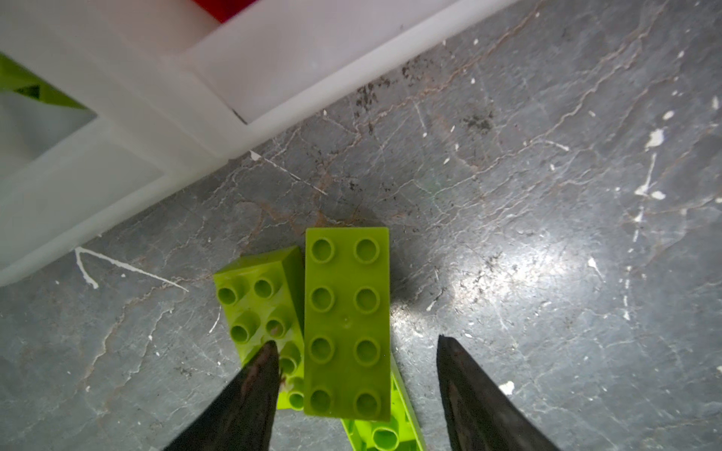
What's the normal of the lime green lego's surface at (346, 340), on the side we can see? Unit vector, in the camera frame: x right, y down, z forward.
[-0.11, -0.10, -0.99]
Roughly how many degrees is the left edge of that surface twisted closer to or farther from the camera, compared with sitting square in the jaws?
7° farther from the camera.
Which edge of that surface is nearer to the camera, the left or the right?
The right edge.
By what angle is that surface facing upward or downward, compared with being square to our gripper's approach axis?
35° upward.
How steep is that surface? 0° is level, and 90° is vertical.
20°.
